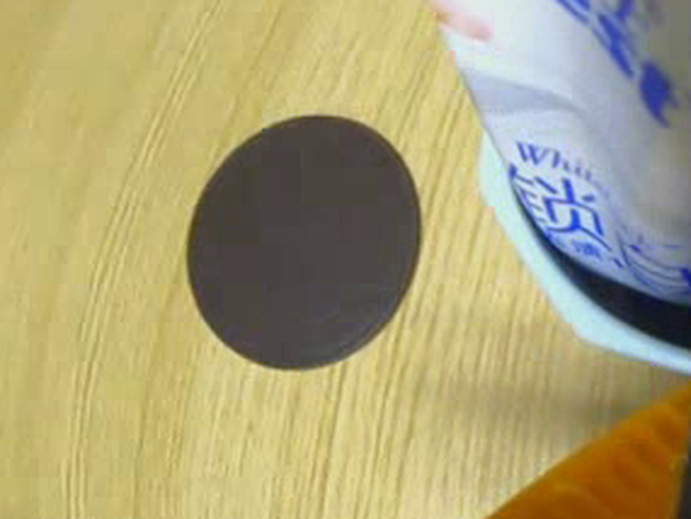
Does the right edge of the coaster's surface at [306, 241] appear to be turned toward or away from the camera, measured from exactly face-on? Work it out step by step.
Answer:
Normal (right, down, forward): [-0.53, -0.23, -0.82]
Result: toward the camera
